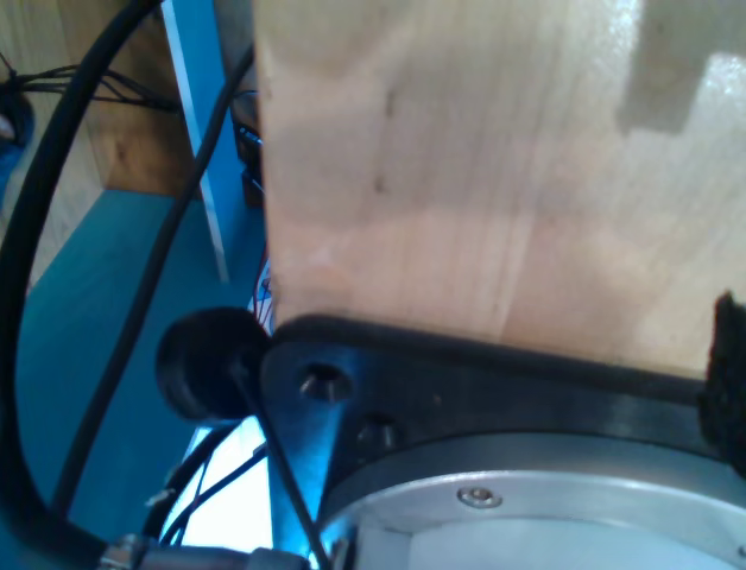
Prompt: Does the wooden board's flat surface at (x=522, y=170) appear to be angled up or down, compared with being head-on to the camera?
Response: Down

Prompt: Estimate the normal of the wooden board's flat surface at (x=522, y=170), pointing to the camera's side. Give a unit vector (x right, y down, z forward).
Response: x=-0.16, y=0.68, z=-0.71

